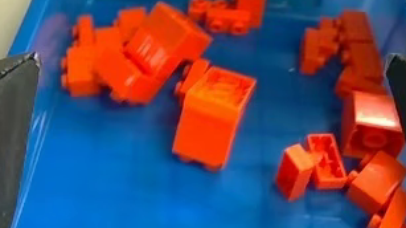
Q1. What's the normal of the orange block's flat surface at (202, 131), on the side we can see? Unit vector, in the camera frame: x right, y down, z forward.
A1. [-0.23, 0.36, -0.90]

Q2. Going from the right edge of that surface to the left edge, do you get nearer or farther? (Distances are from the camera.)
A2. farther

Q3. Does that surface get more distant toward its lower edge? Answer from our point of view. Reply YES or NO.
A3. YES

